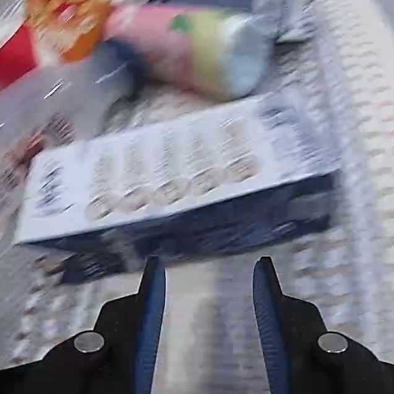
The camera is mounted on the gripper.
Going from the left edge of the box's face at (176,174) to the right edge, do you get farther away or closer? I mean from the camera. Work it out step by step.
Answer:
Normal (right, down, forward): x=-0.19, y=-0.60, z=-0.77
Result: Closer
